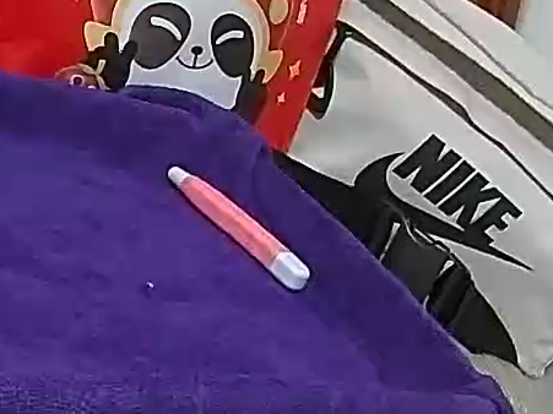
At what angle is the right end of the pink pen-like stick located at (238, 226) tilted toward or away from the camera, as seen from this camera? Toward by 28 deg.
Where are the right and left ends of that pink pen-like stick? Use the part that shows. (305, 287) and (168, 170)
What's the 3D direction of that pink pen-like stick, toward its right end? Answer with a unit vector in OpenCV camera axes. x=0.72, y=0.53, z=-0.44
